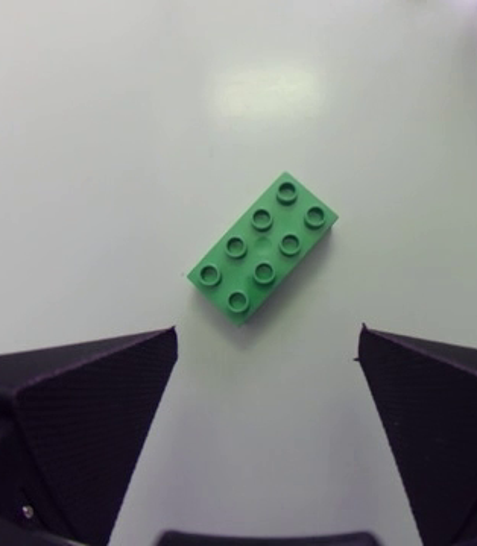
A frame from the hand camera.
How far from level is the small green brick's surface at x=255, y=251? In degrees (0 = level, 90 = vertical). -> 3°
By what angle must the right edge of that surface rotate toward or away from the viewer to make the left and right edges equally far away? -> Turn it away from the viewer by 1°
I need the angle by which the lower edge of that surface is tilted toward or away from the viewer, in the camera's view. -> Toward by 6°
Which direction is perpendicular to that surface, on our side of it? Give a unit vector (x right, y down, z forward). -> (-0.07, -0.03, -1.00)
